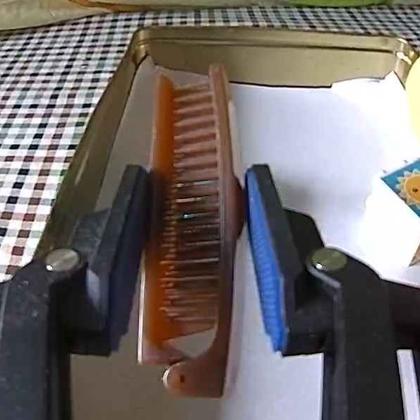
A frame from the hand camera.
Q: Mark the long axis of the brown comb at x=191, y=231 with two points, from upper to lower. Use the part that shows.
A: x=201, y=64 and x=181, y=396
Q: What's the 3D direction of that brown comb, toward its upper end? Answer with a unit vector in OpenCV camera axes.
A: (0.04, -0.96, 0.29)
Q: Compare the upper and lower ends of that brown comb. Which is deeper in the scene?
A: upper
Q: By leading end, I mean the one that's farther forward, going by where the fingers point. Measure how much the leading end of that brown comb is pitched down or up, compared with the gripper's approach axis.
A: up by 39°
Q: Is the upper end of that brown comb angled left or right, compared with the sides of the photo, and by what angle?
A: right by 3°
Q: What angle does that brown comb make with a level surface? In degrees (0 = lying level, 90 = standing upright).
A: 24°
